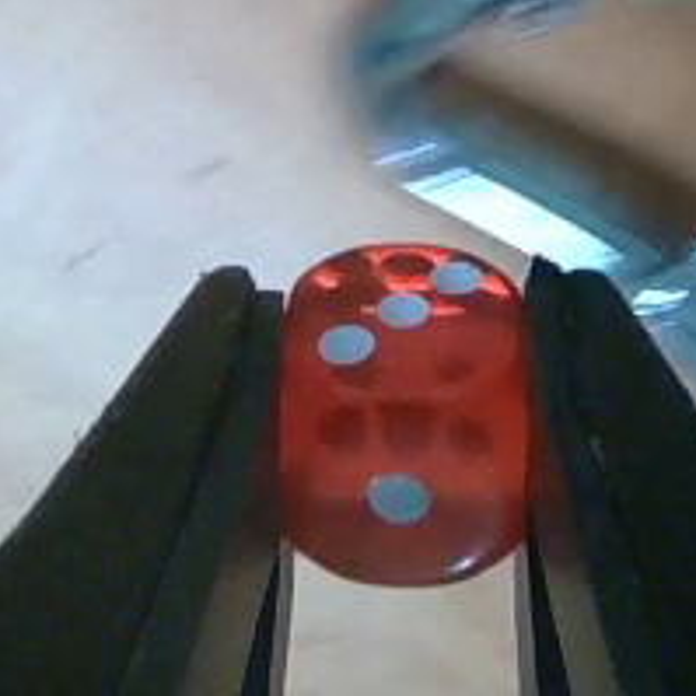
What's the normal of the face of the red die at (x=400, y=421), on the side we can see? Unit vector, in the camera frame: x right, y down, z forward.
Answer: x=-0.03, y=-0.27, z=-0.96
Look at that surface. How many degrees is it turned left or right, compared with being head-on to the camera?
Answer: 0°.
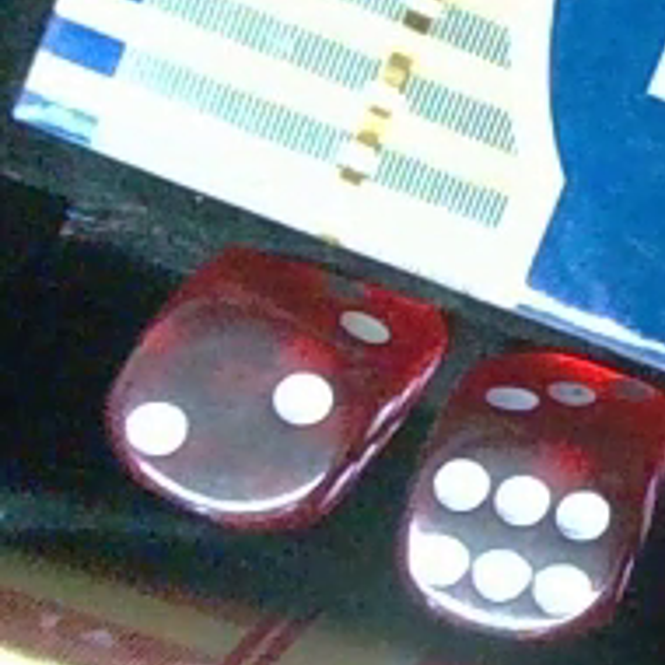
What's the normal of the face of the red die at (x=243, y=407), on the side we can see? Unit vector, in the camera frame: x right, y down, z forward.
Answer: x=-0.38, y=0.26, z=-0.89
